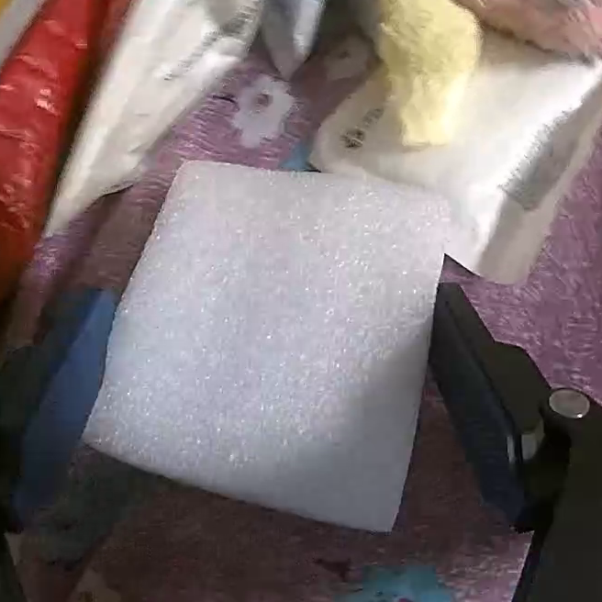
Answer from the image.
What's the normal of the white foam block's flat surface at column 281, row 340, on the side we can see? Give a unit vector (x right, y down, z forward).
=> [-0.13, -0.37, -0.92]
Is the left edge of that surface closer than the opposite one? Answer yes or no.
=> no
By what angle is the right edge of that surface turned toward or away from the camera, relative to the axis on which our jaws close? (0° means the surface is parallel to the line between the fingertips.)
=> 11 degrees toward the camera
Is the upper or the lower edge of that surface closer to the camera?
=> the lower edge
